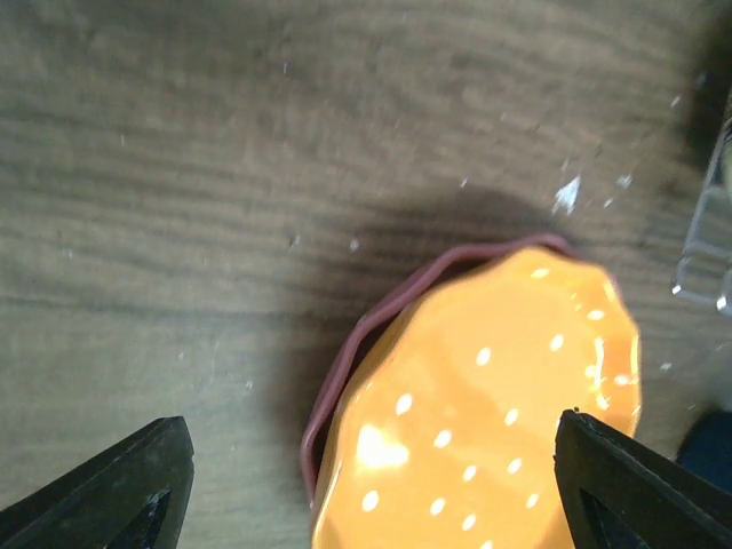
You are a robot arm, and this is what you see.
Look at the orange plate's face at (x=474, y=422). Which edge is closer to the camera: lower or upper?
The upper edge.
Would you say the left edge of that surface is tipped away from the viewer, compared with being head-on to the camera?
No.
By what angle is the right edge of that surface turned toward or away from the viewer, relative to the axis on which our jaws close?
Away from the viewer by 29°.
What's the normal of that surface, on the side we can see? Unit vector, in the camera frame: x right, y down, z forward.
x=0.47, y=0.19, z=-0.86
